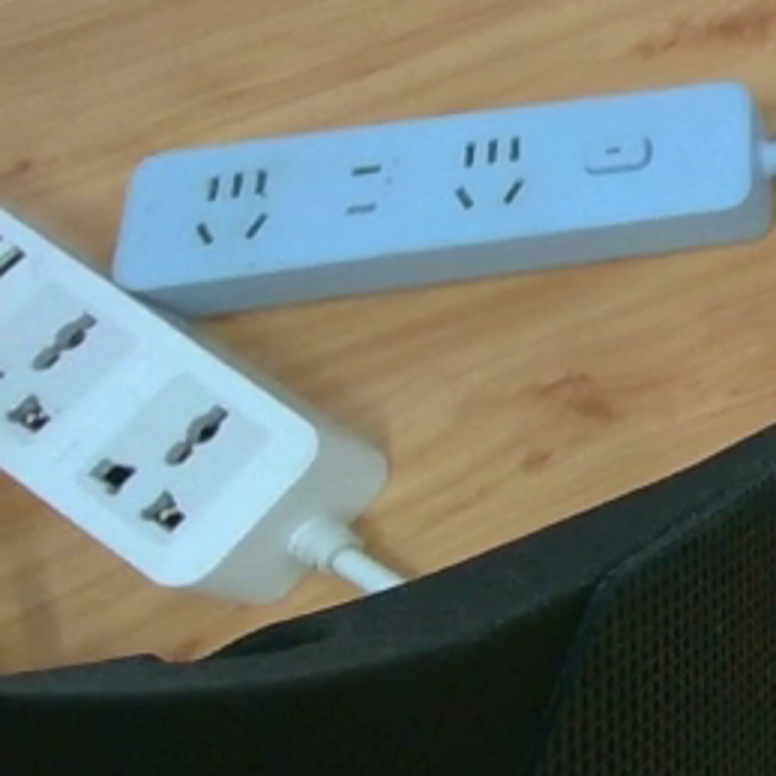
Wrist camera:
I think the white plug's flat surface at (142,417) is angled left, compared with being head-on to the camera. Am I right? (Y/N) Y
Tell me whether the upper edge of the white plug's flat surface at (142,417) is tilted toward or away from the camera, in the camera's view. Away.
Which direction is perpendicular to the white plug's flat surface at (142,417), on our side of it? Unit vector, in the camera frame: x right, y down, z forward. [-0.48, -0.33, -0.81]
